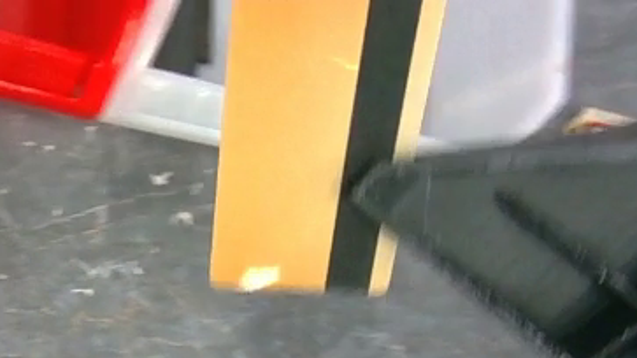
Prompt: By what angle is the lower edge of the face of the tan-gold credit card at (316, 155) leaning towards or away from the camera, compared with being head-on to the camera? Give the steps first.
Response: Normal (right, down, forward): [0.14, 0.15, -0.98]
Result: away from the camera by 7°

